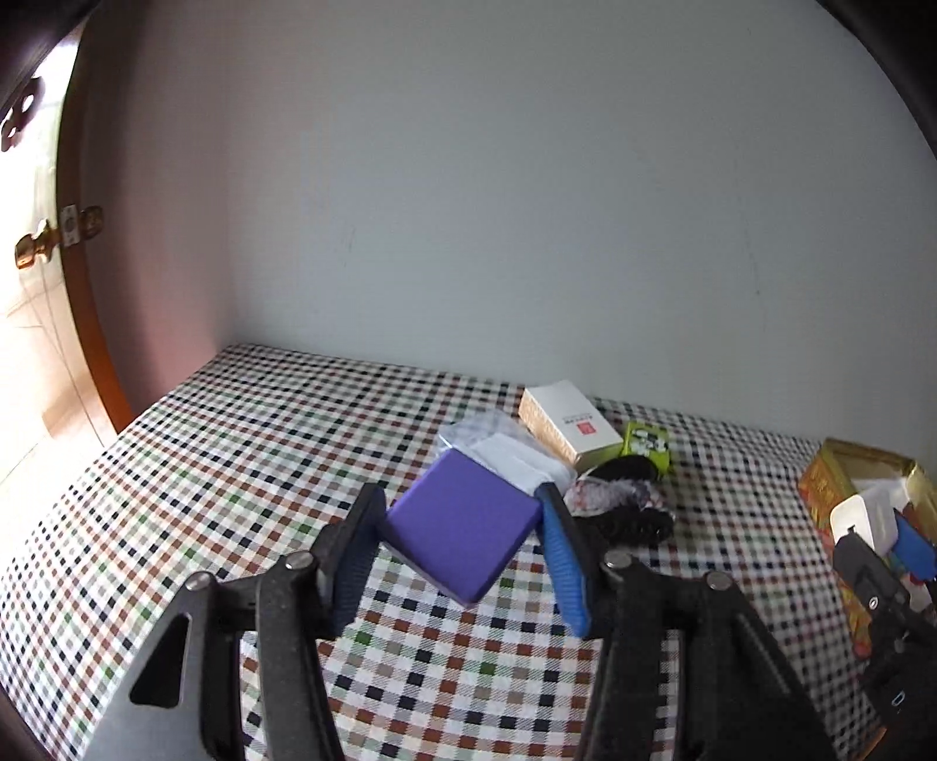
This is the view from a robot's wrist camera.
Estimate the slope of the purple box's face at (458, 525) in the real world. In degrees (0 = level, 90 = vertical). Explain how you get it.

Normal (right, down, forward): x=0.01, y=-0.63, z=-0.77
Up: x=0.07, y=-0.86, z=-0.50
Result: 21°

